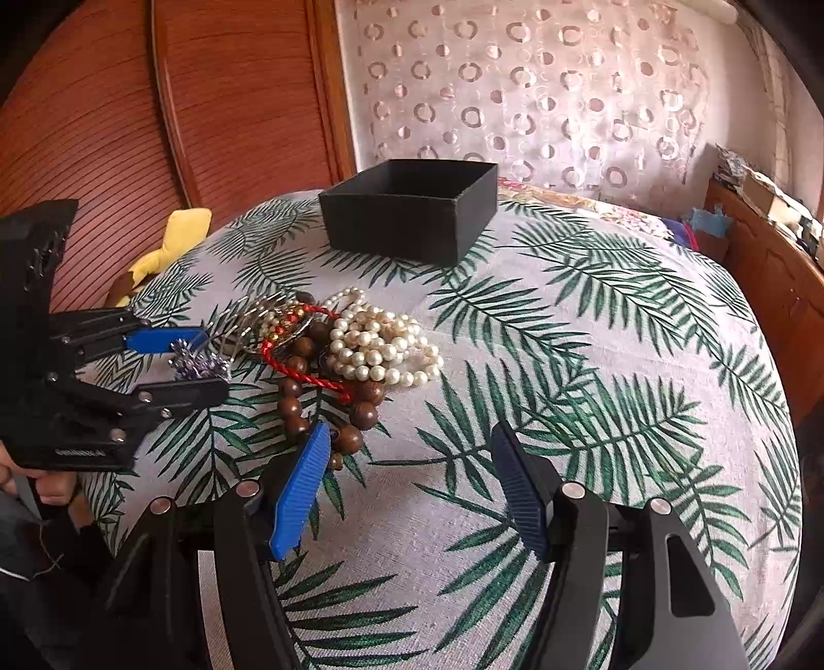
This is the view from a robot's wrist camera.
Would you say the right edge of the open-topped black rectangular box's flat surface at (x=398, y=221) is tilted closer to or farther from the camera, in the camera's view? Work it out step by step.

Normal (right, down, forward): (-0.45, 0.66, -0.60)
Result: closer

